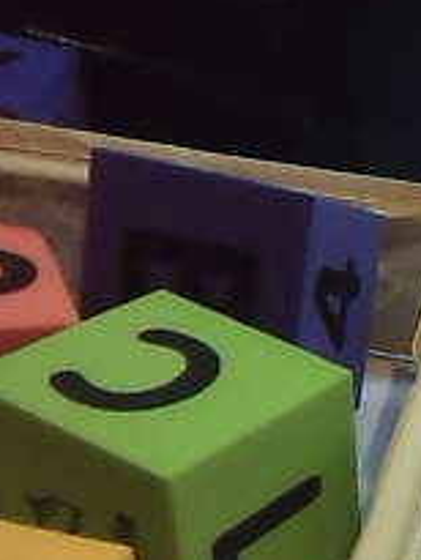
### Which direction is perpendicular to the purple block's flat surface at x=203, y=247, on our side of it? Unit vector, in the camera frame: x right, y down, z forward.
(-0.36, 0.07, -0.93)

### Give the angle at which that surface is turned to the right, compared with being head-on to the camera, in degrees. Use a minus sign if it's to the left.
-21

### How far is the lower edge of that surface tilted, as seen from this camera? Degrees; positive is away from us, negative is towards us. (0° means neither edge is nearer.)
3

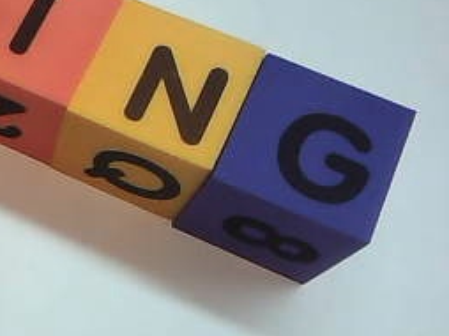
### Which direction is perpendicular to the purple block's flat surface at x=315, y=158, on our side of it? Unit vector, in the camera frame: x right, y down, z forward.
(0.29, -0.38, -0.88)

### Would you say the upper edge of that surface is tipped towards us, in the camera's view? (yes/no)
no

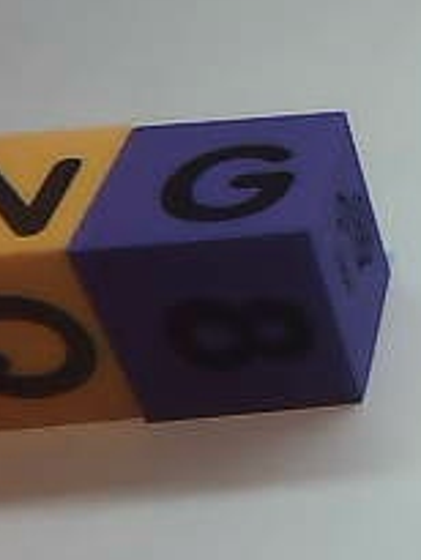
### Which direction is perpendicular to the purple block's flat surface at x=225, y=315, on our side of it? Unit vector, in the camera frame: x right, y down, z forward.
(-0.23, 0.60, -0.77)

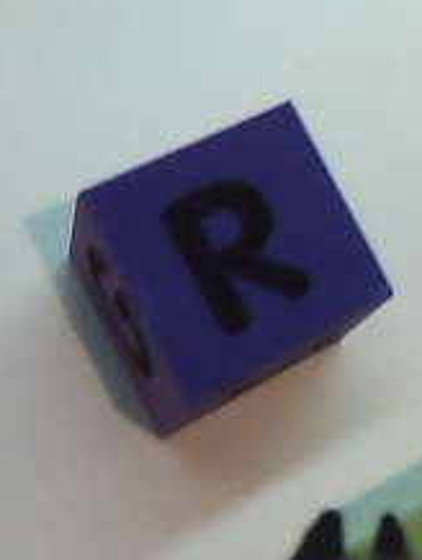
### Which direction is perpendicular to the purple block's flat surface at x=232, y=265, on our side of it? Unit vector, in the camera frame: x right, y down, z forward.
(0.13, -0.22, -0.97)

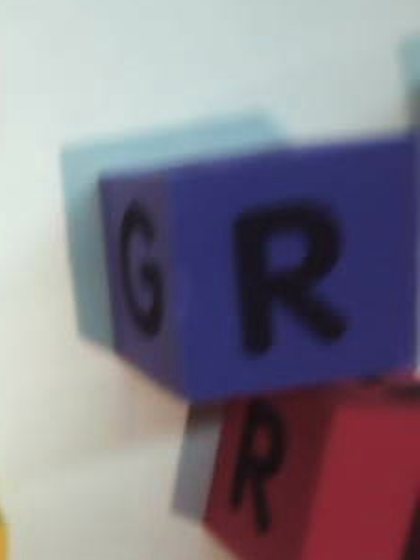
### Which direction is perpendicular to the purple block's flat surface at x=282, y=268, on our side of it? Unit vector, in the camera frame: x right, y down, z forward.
(0.36, 0.12, -0.93)

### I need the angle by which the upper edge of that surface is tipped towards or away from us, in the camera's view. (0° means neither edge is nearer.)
towards us by 7°

